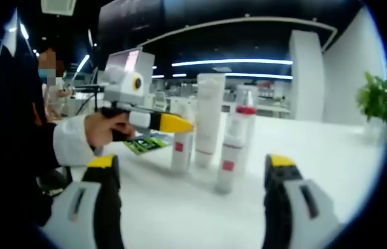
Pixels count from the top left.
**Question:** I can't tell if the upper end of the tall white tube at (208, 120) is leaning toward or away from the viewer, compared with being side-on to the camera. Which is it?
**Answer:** toward the viewer

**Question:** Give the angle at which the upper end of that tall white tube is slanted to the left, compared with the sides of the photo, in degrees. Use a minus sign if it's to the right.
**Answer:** -6

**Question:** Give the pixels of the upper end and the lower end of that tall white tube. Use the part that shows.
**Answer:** (211, 73) and (202, 167)

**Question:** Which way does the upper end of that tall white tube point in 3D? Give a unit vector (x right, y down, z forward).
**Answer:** (0.08, -0.98, -0.19)

